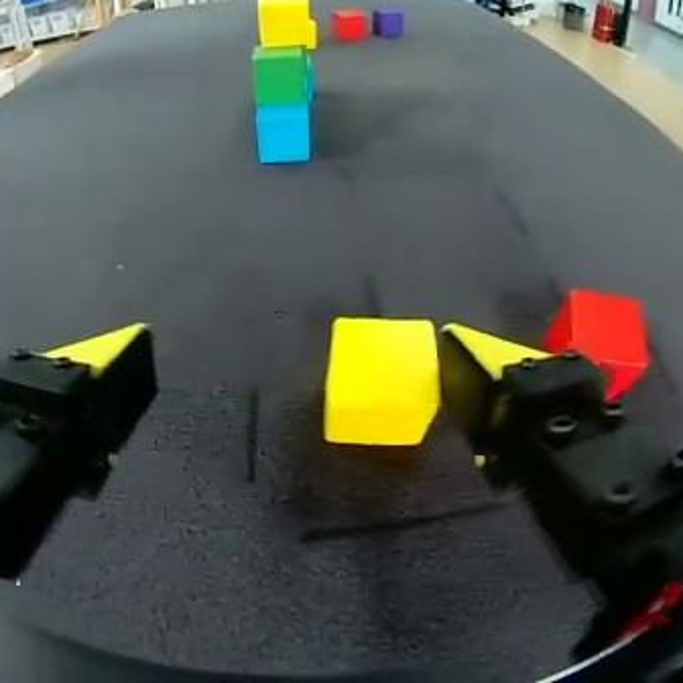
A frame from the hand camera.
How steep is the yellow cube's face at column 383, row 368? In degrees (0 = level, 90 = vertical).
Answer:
3°
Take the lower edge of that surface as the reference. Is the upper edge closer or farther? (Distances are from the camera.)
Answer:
farther
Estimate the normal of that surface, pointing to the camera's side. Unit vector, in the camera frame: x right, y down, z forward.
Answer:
[0.04, -0.54, -0.84]
